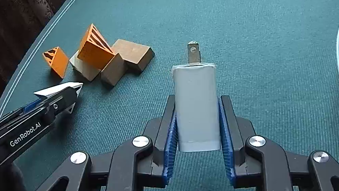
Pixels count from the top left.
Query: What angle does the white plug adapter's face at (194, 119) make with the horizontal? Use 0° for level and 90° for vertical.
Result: 28 degrees.
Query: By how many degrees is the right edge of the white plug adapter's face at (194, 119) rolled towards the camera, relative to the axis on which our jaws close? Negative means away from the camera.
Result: 3
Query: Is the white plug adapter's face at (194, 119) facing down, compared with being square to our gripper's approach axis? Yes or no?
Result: No.
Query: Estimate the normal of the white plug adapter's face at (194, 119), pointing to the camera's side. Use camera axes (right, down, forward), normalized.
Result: [-0.20, -0.08, -0.98]
